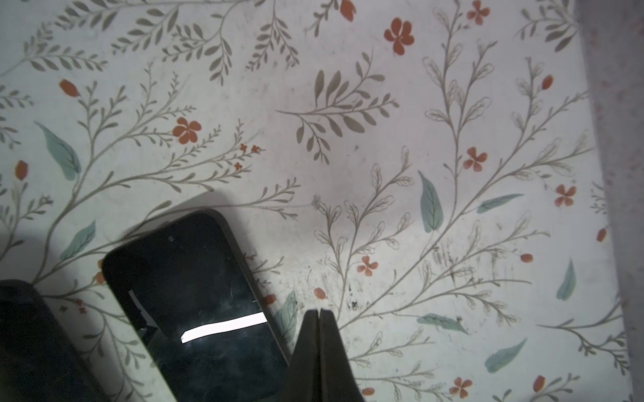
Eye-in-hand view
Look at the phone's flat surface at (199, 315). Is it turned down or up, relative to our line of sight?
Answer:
Down
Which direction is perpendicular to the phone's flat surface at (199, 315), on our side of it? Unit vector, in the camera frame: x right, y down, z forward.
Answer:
[0.05, 0.15, -0.99]
